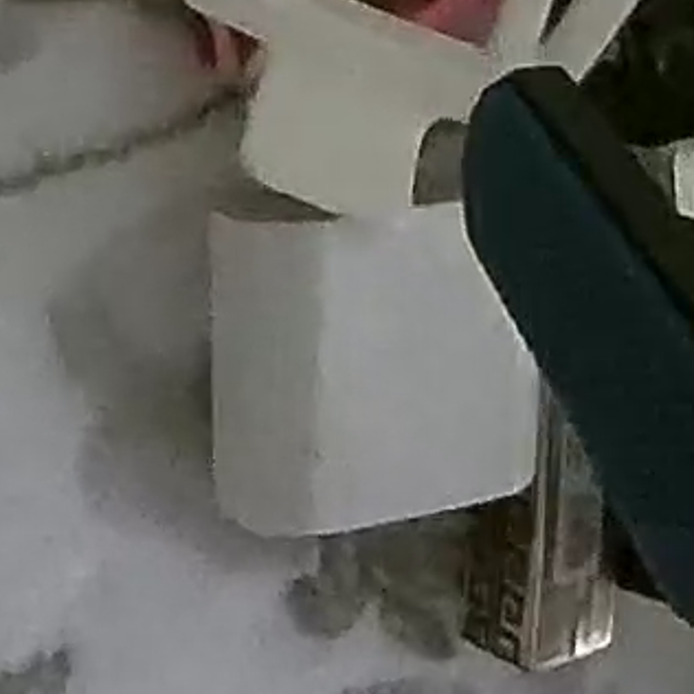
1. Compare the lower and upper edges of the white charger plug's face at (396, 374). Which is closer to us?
The upper edge.
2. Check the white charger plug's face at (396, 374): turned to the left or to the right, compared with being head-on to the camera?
To the right.
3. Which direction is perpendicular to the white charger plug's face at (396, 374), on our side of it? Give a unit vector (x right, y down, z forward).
[0.44, 0.21, -0.88]
